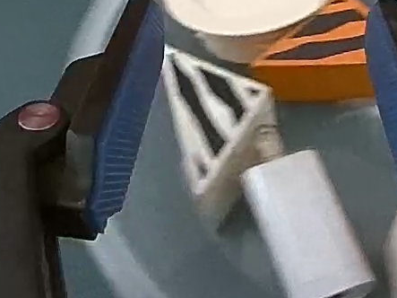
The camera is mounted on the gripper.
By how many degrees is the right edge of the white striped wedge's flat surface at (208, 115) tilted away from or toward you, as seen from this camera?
toward by 11 deg
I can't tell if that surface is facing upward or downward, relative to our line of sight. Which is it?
up
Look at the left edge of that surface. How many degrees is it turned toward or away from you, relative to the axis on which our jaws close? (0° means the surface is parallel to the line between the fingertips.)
away by 6 deg
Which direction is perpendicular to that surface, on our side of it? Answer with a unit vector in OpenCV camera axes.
(-0.17, -0.44, -0.88)
